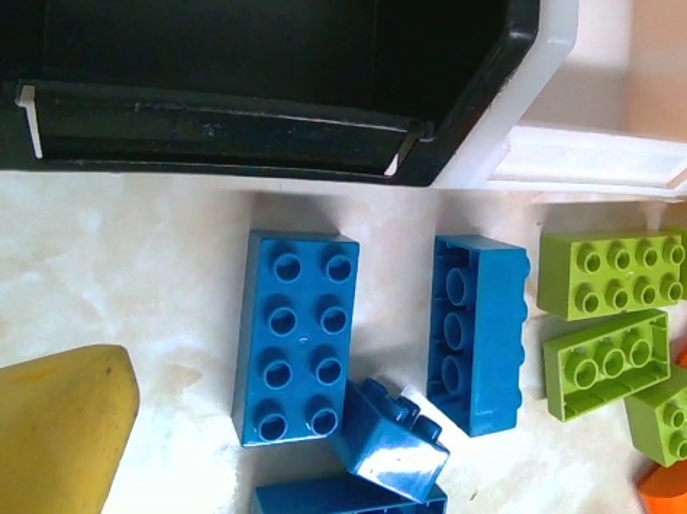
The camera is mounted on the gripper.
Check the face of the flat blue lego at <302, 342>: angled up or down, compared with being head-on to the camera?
down

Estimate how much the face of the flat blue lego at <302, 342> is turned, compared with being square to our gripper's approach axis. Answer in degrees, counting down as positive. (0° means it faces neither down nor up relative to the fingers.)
-25

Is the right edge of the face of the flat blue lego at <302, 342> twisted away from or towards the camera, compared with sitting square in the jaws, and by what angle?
26 degrees away from the camera

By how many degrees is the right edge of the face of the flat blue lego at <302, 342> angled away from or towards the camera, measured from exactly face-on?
16 degrees away from the camera

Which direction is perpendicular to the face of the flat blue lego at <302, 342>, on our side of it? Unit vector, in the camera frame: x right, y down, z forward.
[0.32, 0.15, -0.93]

